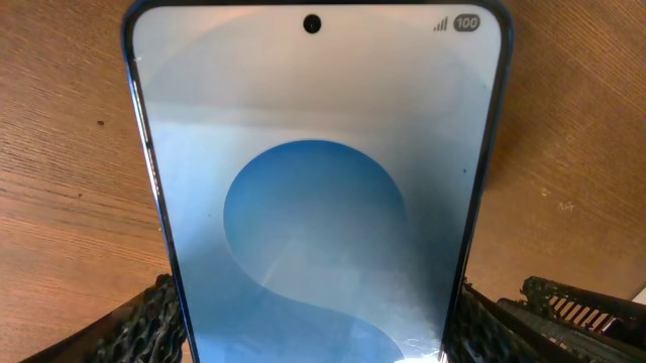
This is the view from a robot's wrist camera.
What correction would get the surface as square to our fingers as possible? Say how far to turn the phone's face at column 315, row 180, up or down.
turn it 3 degrees down
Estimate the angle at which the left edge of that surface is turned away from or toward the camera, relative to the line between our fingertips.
2 degrees away
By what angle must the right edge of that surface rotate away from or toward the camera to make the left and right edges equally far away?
turn it 4 degrees away from the camera
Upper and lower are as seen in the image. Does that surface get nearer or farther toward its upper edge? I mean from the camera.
nearer
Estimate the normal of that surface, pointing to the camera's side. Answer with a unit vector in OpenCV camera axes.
(-0.04, 0.39, -0.92)
